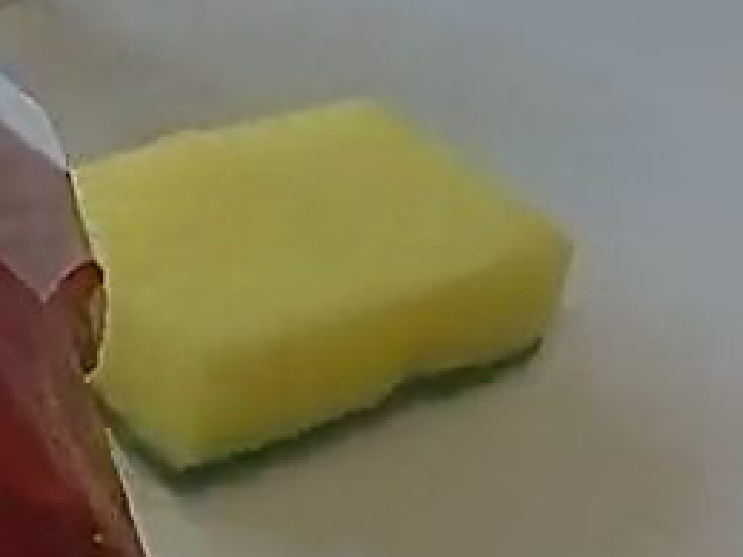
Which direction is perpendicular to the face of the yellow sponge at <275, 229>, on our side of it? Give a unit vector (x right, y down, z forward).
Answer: [0.23, -0.81, -0.54]
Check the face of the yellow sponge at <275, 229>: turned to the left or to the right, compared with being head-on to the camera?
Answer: to the right
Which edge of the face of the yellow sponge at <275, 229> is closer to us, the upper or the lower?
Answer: the lower edge
